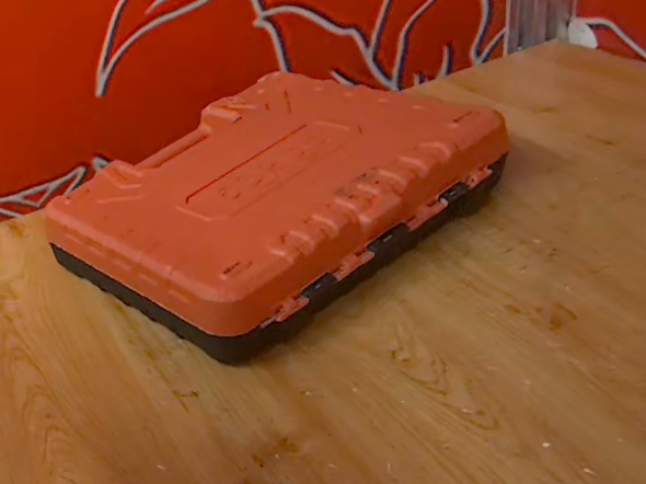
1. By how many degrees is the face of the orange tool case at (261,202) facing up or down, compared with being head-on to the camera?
Up by 59 degrees
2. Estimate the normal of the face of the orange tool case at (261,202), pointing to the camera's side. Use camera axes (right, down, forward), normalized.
[-0.03, -0.83, -0.56]
